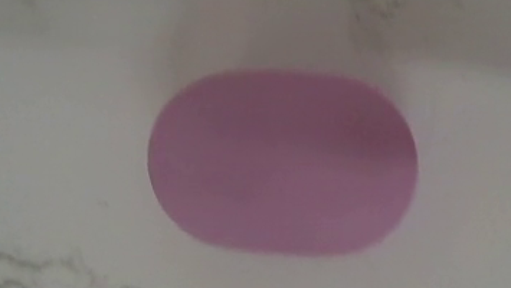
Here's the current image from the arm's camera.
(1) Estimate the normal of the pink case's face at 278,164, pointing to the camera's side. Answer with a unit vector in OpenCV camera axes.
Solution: (-0.18, 0.18, -0.97)
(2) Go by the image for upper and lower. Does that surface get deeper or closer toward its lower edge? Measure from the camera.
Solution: Deeper.
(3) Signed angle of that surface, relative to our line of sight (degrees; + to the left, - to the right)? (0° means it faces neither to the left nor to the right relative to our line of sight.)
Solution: 8
